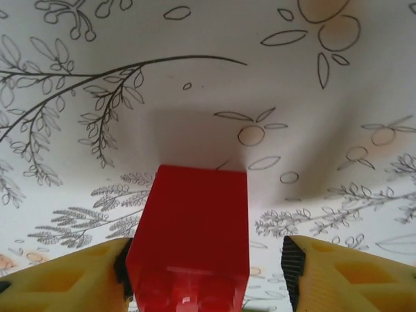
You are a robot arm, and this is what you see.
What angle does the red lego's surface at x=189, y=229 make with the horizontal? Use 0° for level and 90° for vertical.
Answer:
88 degrees
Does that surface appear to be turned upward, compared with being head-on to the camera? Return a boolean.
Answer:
True
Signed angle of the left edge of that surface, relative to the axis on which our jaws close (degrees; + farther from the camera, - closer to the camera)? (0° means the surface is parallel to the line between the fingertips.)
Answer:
-3
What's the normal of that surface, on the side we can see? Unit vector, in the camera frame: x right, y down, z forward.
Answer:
x=0.04, y=-0.76, z=-0.65
